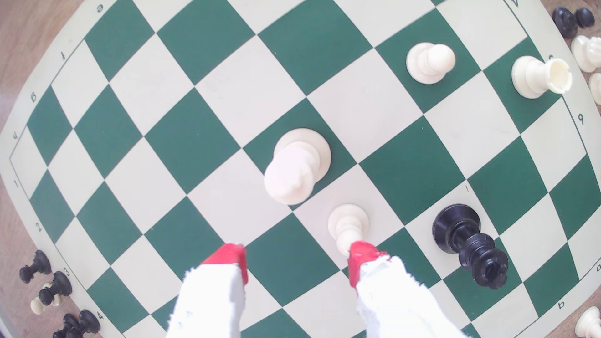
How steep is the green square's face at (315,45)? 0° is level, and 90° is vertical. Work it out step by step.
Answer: Normal (right, down, forward): [-0.09, 0.19, -0.98]
Up: [-0.10, 0.18, -0.98]
Result: 0°.
